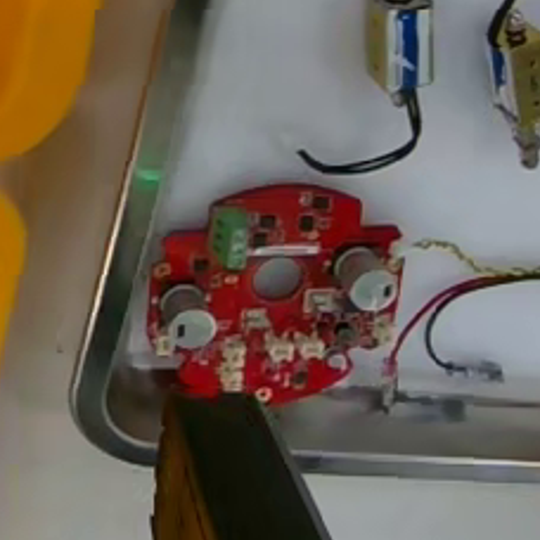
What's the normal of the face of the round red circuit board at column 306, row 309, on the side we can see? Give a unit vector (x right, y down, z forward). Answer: (0.34, 0.52, -0.78)
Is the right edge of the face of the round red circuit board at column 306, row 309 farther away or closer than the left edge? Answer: Farther away
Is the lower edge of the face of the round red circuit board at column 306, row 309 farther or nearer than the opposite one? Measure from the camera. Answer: Farther
